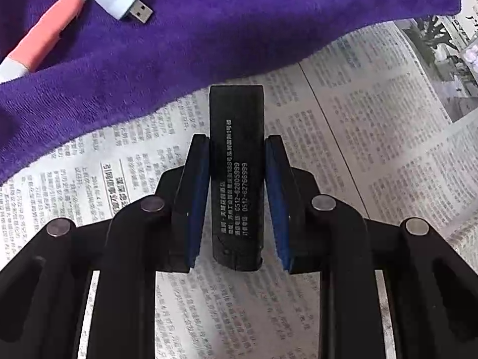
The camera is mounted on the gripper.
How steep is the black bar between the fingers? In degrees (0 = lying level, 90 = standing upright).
19°
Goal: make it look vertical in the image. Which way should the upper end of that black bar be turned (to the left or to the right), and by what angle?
turn it 2° left
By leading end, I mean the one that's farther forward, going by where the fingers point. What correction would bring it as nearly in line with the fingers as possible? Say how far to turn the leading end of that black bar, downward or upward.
turn it 63° down
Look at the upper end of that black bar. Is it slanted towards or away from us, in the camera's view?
towards
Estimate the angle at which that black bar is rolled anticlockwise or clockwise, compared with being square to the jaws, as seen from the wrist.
1° clockwise
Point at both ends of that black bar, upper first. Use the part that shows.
column 240, row 84 and column 235, row 271
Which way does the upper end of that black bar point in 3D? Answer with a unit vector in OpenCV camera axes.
(0.02, -0.99, -0.16)
